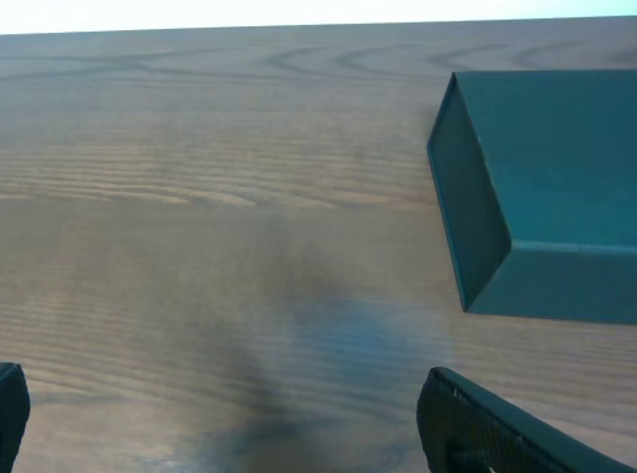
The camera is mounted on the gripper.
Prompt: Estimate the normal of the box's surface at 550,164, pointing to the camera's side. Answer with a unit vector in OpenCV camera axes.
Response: x=0.09, y=-0.62, z=-0.78

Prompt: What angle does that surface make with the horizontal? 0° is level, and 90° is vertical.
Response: 1 degree.

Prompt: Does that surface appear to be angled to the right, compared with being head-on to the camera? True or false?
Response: True.

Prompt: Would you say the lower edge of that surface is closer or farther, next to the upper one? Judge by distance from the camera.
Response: Closer.

